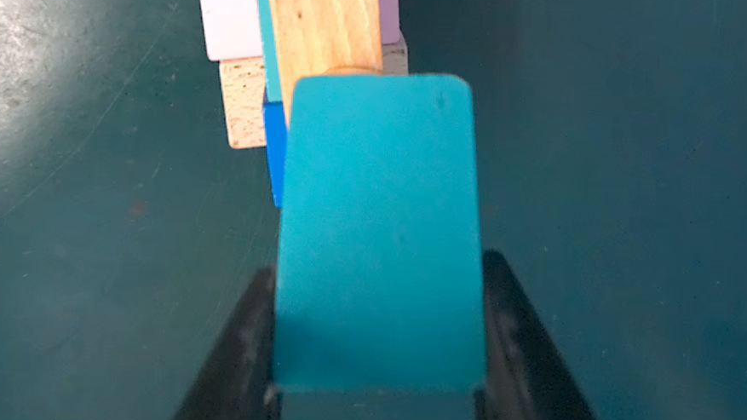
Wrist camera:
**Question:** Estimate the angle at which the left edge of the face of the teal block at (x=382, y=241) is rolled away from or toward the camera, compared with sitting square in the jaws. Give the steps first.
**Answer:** Normal (right, down, forward): [0.02, -0.04, -1.00]
Line between the fingertips: [1.00, -0.01, 0.03]
Result: 0°

